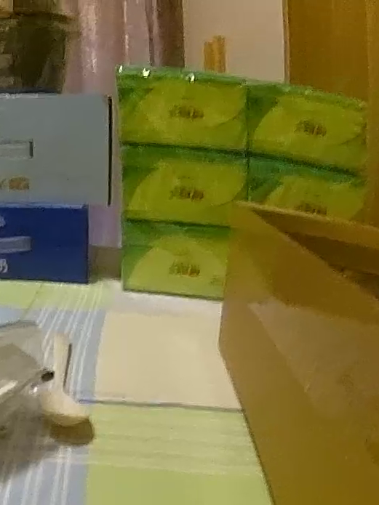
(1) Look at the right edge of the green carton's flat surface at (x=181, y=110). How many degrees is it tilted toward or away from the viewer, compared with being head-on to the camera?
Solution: away by 5 degrees
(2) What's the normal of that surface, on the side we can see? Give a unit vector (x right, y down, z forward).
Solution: (0.08, 0.17, -0.98)
